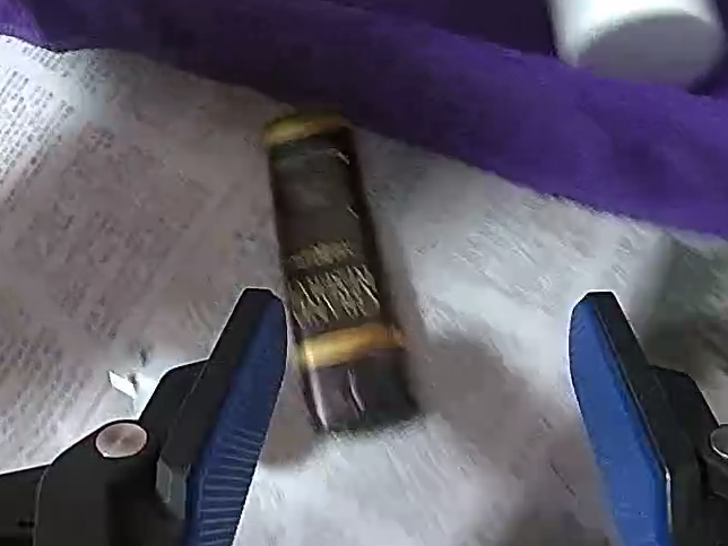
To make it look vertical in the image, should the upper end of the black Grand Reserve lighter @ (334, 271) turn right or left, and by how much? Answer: Turn it 12 deg right.
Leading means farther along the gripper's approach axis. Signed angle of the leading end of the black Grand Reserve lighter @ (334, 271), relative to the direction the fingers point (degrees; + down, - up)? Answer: -43
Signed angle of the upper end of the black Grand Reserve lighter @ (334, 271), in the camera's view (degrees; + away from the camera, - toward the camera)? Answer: 23
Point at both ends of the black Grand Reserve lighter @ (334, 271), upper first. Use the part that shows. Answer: (303, 112) and (369, 429)
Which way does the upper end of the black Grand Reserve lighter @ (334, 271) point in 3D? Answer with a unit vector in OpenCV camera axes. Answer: (-0.20, -0.91, 0.35)
